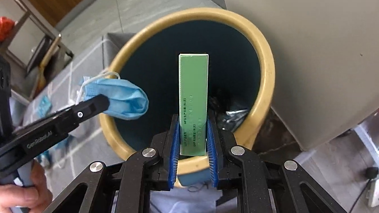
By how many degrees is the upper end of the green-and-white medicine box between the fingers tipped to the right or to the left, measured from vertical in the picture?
to the left by 2°
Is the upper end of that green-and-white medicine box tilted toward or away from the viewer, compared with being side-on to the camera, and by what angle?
toward the viewer by 24°
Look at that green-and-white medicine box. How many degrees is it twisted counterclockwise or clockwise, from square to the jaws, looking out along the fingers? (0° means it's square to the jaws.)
counterclockwise by 2°
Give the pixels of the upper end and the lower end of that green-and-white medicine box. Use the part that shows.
x=192, y=53 and x=194, y=156
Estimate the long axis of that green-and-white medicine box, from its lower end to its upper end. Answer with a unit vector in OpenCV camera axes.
[-0.03, -0.92, -0.38]
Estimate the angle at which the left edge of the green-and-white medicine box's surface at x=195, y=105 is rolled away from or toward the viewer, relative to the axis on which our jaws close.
toward the viewer by 3°
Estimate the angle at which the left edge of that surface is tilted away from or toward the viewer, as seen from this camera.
toward the viewer by 4°
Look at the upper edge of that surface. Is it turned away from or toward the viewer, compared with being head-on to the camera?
toward the viewer
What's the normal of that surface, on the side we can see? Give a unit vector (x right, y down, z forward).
[0.03, 0.37, -0.93]
